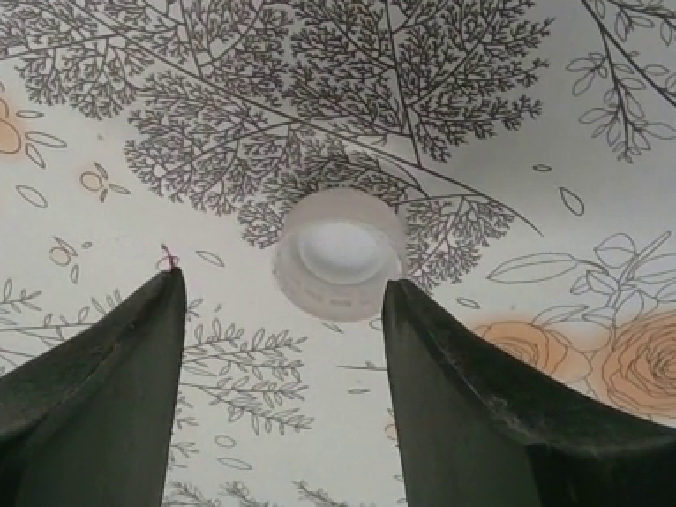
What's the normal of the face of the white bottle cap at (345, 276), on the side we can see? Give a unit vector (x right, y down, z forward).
(-0.09, 0.51, -0.86)
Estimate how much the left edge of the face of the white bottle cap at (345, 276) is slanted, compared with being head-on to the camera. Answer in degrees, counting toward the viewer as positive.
-6
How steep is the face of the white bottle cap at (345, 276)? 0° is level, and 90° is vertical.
7 degrees
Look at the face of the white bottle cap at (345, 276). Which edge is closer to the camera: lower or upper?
Upper
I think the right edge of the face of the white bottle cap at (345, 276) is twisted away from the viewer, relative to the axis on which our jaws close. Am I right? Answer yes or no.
No
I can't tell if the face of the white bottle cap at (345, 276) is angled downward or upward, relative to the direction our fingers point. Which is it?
Up
